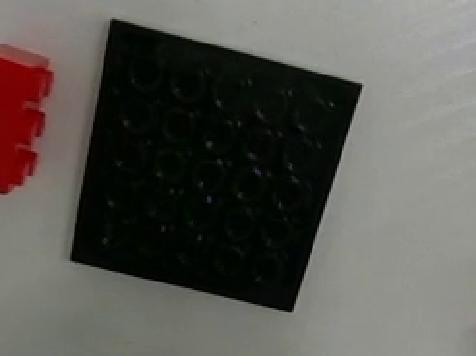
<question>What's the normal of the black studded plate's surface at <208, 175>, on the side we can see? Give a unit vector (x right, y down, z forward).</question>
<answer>(0.02, 0.22, -0.98)</answer>
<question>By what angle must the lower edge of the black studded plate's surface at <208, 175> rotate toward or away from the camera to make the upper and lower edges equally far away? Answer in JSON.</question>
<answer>{"turn": "toward", "degrees": 12}</answer>
